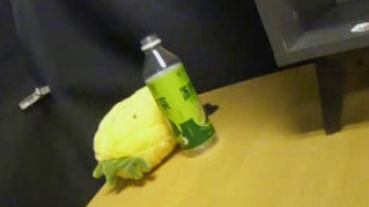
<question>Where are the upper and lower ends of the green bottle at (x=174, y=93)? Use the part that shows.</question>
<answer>(x=147, y=36) and (x=206, y=150)</answer>
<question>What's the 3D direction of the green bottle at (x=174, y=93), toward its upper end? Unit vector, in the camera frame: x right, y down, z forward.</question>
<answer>[-0.46, -0.88, -0.12]</answer>
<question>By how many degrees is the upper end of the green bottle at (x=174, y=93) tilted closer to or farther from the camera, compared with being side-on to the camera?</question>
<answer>5° closer.</answer>
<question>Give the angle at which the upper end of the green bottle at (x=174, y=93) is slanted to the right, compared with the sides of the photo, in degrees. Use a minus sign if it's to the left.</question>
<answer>-27</answer>
